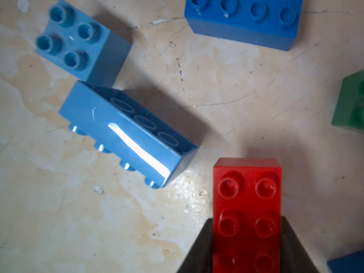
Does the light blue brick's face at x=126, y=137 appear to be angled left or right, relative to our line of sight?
Left

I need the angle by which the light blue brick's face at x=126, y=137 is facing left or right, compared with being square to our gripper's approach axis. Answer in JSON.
{"direction": "right", "degrees": 1}

